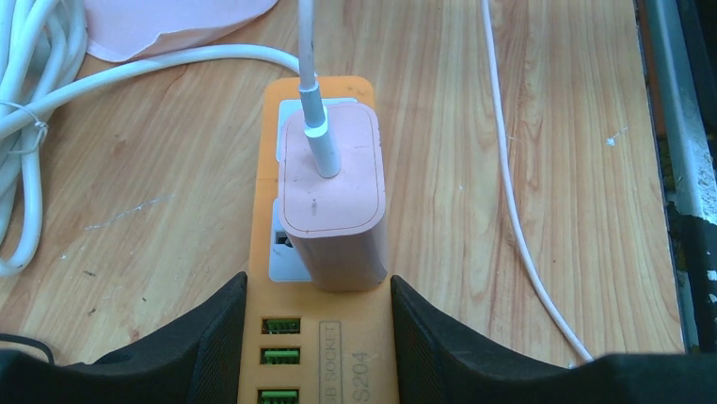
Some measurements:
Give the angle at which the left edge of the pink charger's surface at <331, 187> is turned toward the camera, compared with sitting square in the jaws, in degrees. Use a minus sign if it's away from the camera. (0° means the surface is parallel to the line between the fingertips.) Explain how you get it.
Normal (right, down, forward): x=-0.05, y=-0.43, z=-0.90
Line between the fingertips: x=1.00, y=0.02, z=0.07
Result: -7
